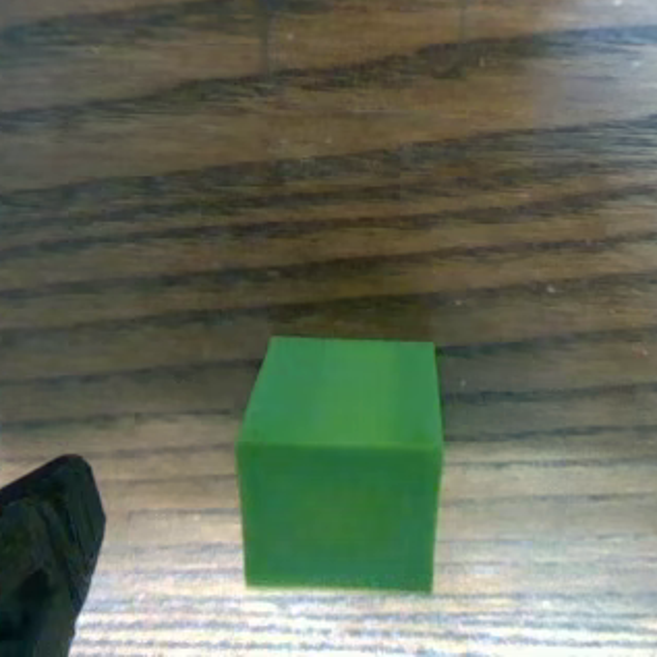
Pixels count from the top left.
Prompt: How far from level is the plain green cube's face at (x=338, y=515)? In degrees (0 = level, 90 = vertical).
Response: 4°.

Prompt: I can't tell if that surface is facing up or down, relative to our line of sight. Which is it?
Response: Down.

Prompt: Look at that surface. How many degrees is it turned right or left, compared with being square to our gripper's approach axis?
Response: 0°.

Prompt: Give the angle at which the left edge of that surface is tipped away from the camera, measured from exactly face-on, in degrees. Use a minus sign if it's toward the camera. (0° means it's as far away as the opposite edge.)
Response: 7

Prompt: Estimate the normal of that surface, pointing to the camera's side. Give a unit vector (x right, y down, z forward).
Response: (-0.12, 0.40, -0.91)

